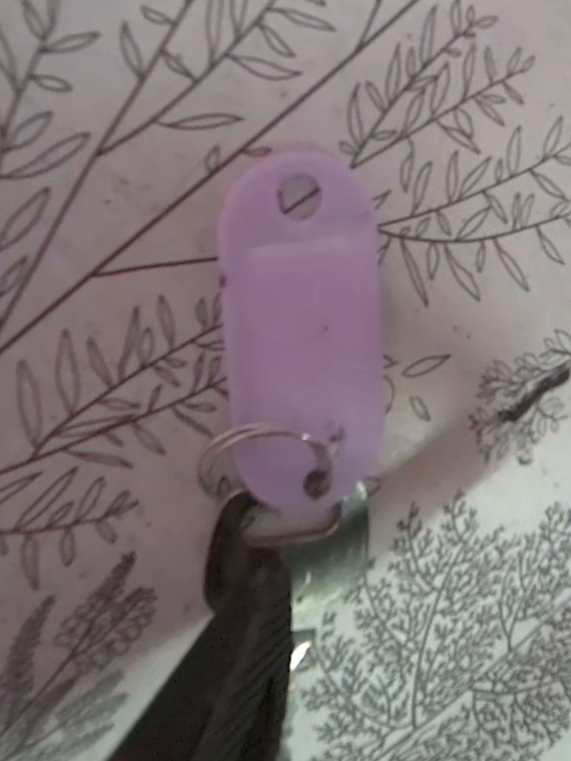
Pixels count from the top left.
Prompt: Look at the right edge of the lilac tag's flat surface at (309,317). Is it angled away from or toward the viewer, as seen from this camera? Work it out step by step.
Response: Normal (right, down, forward): [0.16, 0.36, -0.92]
Result: Away

